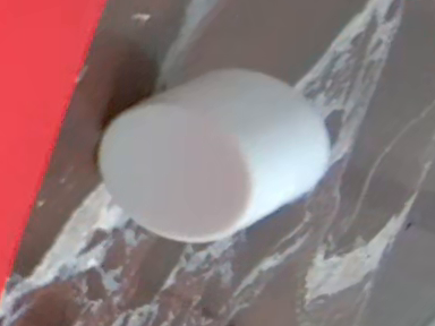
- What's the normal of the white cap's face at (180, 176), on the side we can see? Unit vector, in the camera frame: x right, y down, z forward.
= (-0.40, 0.27, -0.88)
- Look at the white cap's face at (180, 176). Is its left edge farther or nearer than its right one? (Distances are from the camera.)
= farther
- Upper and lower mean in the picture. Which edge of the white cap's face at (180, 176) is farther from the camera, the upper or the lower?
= lower
